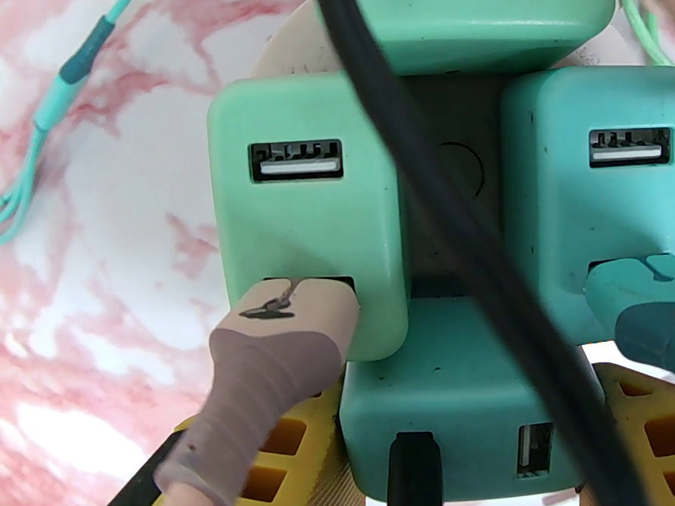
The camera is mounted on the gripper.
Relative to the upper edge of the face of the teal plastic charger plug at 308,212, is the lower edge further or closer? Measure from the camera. further
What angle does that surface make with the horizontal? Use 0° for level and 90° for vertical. 1 deg
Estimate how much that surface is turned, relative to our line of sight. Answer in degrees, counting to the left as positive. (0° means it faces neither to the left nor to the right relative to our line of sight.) 13
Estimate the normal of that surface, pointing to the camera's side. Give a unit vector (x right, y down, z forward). (-0.17, 0.28, -0.94)
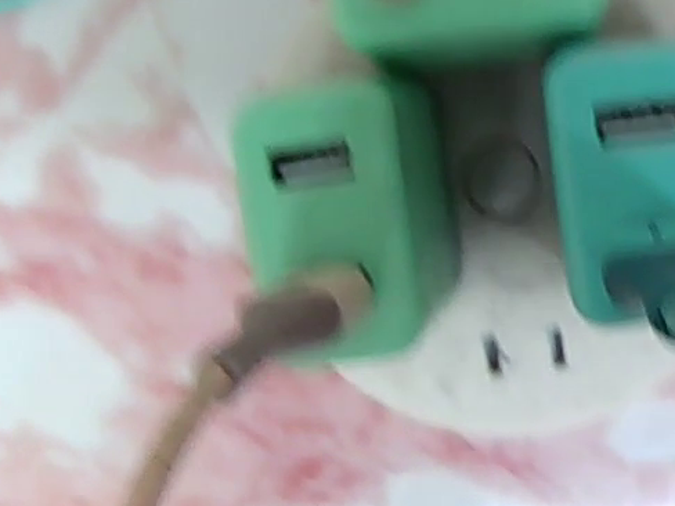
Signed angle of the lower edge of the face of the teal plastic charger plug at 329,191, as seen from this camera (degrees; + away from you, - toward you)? 4
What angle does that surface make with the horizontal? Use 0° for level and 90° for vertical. 2 deg
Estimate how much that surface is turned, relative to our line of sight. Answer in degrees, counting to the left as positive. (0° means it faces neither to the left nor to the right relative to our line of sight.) 12
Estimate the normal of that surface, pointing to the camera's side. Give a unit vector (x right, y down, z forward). (-0.20, 0.13, -0.97)
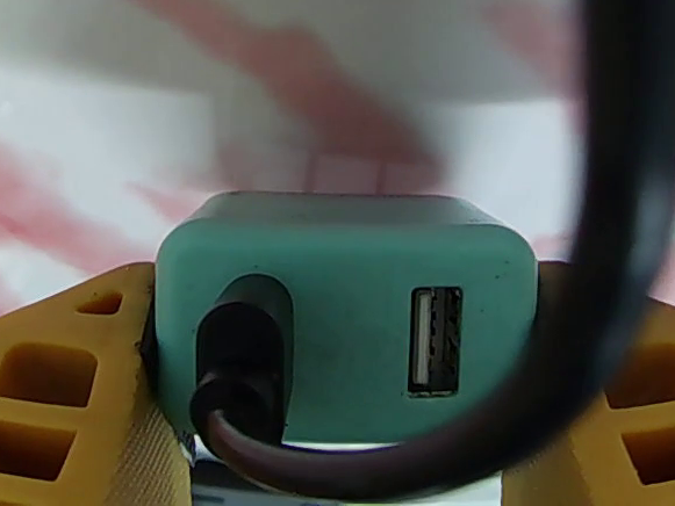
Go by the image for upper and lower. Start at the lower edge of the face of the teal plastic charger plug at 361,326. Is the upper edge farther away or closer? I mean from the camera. closer
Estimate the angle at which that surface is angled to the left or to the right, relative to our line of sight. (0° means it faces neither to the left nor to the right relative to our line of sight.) 0 deg
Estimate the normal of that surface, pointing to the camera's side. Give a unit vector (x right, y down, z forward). (-0.03, 0.34, -0.94)
